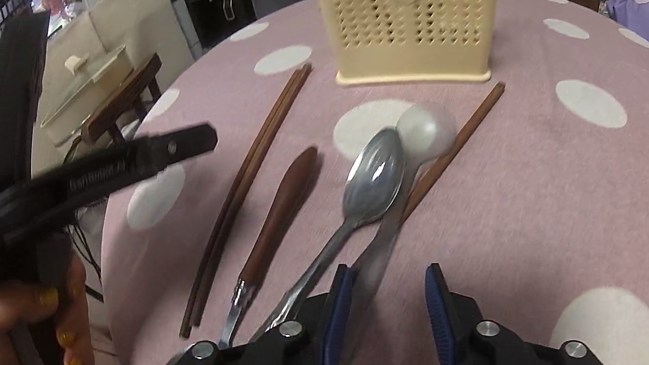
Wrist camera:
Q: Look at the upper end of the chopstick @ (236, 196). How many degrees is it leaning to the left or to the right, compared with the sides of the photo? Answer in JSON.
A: {"direction": "right", "degrees": 24}
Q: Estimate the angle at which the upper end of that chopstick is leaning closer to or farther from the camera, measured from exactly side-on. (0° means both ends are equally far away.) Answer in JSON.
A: {"direction": "farther", "degrees": 36}
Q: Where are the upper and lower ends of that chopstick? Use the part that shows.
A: (308, 63) and (186, 339)
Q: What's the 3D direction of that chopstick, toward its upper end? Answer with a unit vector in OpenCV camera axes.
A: x=0.23, y=-0.77, z=0.59
